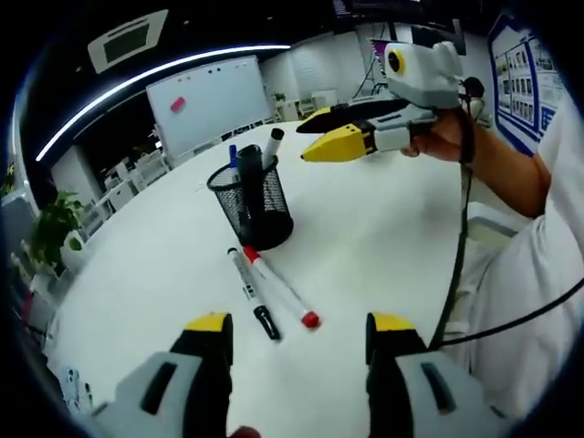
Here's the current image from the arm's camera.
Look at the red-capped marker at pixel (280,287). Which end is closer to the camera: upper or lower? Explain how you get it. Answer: Ends: upper (244,246); lower (318,326)
Axis, lower to upper (right, down, forward): (-0.58, -0.38, 0.72)
Result: Lower
